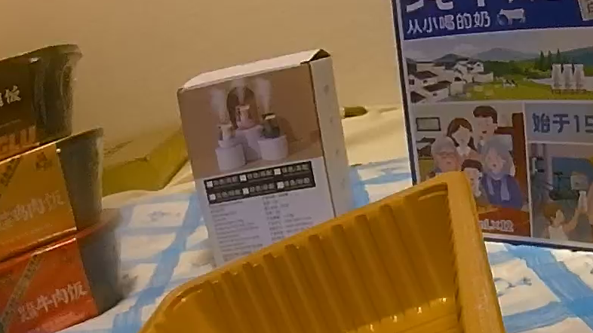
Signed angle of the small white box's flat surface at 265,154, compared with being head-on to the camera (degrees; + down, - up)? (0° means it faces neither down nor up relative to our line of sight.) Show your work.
Normal (right, down, forward): [-0.21, 0.21, -0.95]
Result: 12

